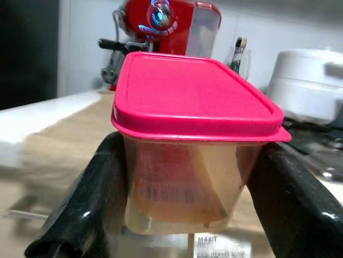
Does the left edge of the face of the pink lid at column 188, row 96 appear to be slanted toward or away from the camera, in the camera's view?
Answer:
toward the camera
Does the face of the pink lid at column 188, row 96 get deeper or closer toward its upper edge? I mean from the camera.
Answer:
deeper
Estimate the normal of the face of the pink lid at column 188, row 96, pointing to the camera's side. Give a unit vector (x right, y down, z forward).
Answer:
(0.11, -0.87, -0.47)
